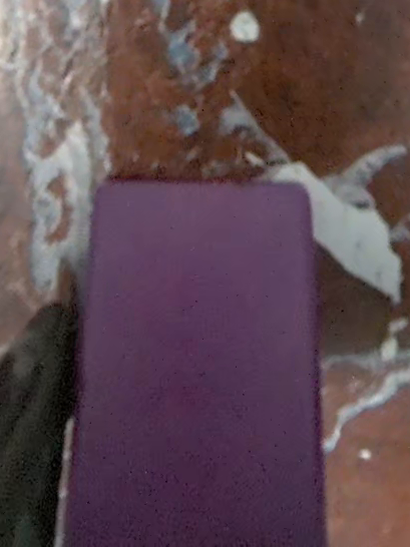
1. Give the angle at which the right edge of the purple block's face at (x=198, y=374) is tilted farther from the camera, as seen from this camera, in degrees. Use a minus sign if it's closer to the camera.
-3
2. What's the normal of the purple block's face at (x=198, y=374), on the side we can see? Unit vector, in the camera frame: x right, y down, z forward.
(-0.04, -0.02, -1.00)
